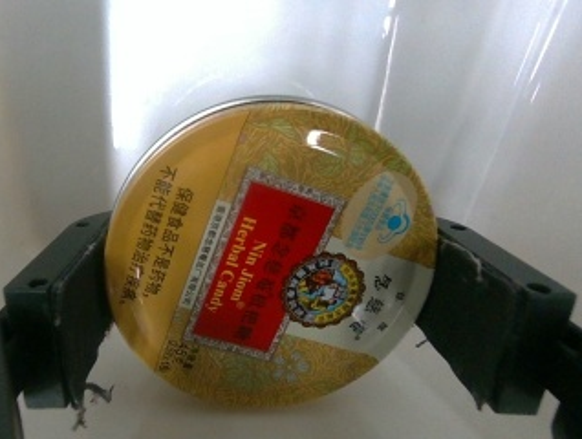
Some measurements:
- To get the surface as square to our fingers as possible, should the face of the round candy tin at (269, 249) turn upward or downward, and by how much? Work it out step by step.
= Normal (right, down, forward): (0.20, 0.33, -0.92)
Fingers: (-0.16, -0.31, 0.94)
Result: turn it 1° upward
